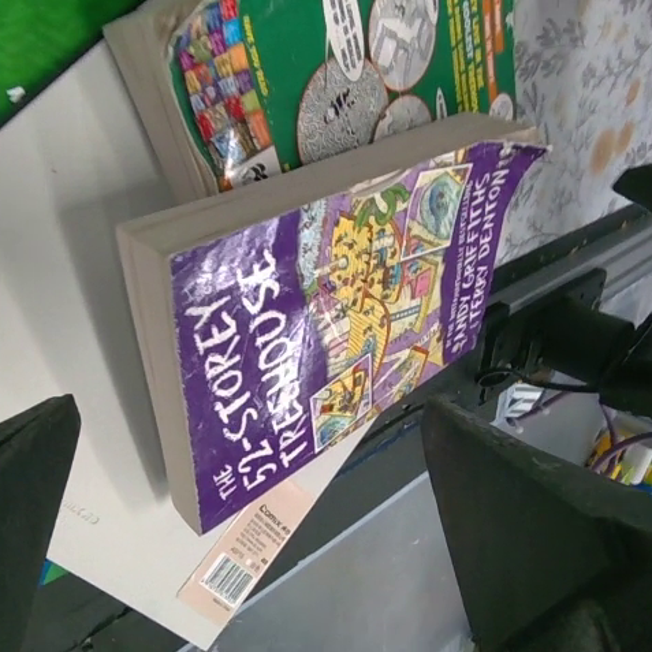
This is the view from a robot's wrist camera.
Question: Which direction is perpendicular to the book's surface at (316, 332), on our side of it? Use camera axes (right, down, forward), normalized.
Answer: x=0.71, y=0.40, z=-0.57

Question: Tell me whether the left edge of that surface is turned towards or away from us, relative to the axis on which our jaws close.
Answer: towards

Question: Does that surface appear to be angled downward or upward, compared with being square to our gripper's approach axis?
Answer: up

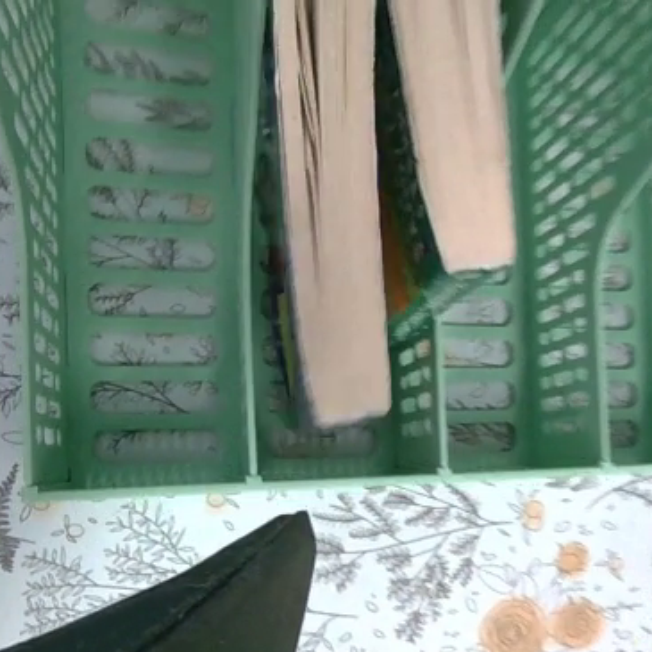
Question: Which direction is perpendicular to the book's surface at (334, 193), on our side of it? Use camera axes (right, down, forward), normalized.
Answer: x=0.11, y=-0.15, z=-0.98

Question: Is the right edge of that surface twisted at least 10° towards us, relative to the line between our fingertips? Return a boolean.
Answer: false

